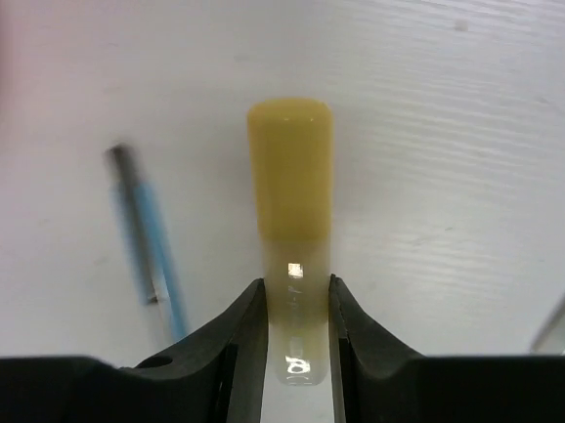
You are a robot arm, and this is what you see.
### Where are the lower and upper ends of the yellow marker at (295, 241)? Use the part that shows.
(301, 384) and (289, 98)

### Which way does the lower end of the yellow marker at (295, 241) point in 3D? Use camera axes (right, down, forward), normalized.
x=0.05, y=0.87, z=0.49

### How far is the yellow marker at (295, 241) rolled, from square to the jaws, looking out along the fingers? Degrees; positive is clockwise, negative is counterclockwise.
0

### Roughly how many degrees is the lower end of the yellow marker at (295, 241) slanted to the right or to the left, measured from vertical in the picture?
2 deg right

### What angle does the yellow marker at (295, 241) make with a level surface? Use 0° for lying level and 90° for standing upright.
10 deg

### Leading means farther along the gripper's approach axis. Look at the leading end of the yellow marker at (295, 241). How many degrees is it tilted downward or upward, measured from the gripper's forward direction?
74 deg up

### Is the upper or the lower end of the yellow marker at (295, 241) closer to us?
upper

